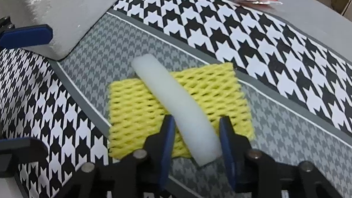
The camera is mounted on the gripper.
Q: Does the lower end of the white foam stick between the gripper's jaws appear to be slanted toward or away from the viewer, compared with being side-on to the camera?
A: Toward.
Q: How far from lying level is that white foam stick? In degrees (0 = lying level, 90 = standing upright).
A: 2 deg.
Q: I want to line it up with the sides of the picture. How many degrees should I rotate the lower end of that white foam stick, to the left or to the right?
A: Turn it left by 37 deg.
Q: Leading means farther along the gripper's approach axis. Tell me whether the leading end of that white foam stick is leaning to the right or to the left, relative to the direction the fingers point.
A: Left.
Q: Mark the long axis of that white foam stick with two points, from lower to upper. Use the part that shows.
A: (219, 156) and (141, 54)
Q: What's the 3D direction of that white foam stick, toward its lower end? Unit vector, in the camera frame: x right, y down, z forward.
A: (0.54, 0.71, -0.46)
